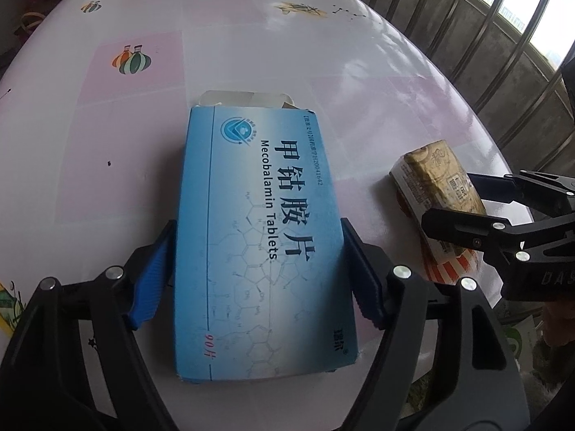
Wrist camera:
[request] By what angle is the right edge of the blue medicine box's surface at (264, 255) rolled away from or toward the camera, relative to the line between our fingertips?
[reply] Away by 6°.
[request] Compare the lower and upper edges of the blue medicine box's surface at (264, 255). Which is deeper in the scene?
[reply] Upper.
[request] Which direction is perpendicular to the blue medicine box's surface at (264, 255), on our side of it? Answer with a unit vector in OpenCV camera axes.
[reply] x=0.21, y=-0.37, z=-0.91
